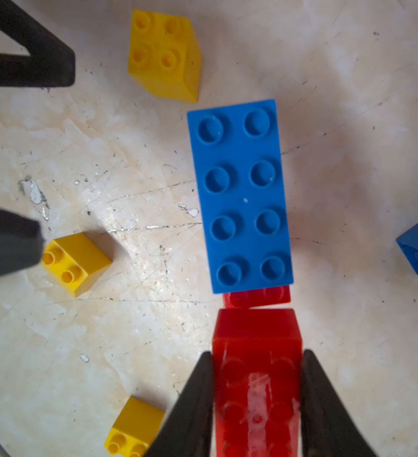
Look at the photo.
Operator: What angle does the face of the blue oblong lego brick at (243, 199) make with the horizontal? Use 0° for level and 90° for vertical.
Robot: 1°.
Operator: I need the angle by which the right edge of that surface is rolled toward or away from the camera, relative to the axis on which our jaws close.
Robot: 1° away from the camera.
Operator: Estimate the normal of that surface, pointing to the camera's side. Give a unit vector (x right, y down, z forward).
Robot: x=-0.15, y=0.15, z=-0.98
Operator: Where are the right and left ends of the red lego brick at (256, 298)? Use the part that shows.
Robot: (290, 294) and (223, 301)
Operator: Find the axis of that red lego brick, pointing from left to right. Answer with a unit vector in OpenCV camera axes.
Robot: x=0.98, y=-0.11, z=-0.18
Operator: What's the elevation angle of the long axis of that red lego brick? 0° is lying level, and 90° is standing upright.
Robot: 0°.
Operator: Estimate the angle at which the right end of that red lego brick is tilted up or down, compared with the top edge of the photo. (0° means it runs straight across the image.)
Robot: 6° up.
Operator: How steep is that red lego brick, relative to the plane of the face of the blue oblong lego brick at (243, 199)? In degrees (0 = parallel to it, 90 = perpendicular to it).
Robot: 1°.
